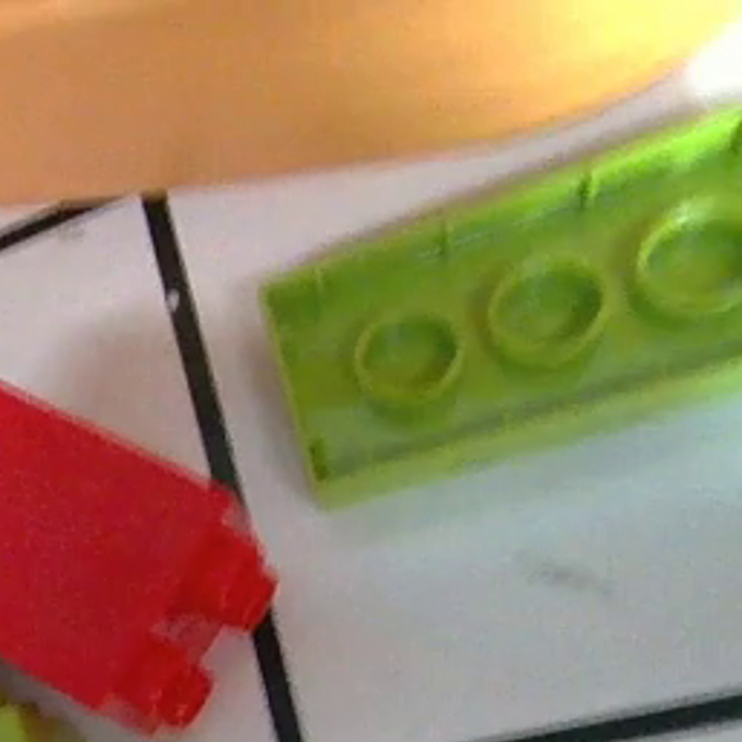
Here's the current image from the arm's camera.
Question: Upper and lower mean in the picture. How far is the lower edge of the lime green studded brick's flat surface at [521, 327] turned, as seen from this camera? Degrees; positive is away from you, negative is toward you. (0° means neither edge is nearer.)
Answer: -19

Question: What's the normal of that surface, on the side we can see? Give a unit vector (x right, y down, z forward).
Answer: x=-0.11, y=-0.30, z=-0.95

